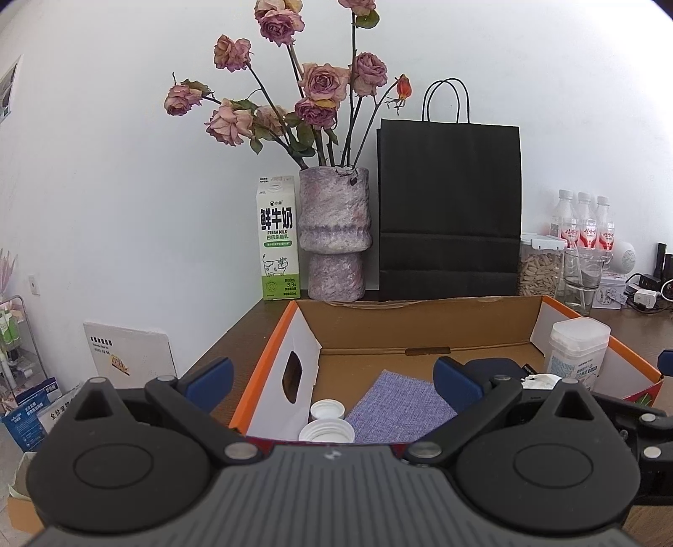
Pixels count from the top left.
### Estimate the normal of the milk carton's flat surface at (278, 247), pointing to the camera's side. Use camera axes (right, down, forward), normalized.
[0.11, 0.21, -0.97]

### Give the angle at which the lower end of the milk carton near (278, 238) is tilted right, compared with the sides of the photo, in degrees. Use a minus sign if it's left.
4

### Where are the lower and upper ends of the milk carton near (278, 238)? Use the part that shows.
(284, 299) and (274, 176)

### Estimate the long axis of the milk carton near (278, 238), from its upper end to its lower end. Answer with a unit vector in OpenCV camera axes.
[0.05, 0.97, 0.22]

